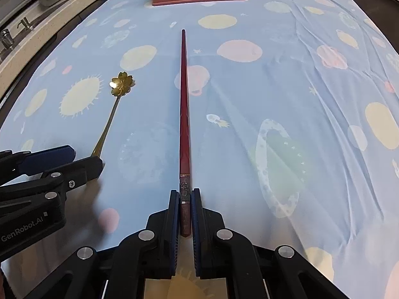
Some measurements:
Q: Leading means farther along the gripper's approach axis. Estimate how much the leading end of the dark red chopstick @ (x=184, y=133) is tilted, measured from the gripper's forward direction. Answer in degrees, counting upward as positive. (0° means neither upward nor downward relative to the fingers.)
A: 45
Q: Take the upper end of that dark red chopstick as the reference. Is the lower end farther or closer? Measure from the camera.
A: closer
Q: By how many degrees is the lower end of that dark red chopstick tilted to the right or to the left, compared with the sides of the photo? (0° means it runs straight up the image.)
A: 1° to the right
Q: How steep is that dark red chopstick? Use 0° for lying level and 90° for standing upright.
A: 2°
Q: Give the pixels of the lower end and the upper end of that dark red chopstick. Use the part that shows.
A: (x=186, y=237) and (x=183, y=29)
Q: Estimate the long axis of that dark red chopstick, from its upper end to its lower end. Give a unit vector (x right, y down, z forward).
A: [0.05, 0.87, -0.49]
